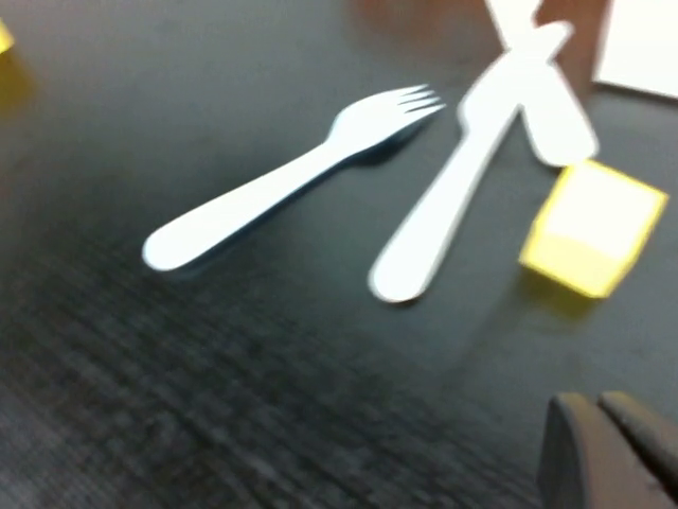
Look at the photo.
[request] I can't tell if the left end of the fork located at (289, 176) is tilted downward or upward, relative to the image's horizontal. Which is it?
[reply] Downward.
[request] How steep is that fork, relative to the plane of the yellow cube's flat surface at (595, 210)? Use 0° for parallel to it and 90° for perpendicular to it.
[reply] 0°.
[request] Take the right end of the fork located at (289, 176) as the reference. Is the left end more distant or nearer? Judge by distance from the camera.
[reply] Nearer.
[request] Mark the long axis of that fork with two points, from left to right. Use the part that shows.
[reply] (148, 266) and (432, 83)
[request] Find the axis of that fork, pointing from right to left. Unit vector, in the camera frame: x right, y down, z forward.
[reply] (-0.82, 0.55, -0.17)
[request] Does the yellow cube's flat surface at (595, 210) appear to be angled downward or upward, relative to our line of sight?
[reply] Upward.
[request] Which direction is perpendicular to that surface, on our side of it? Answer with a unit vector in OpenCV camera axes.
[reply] (-0.08, -0.40, -0.91)
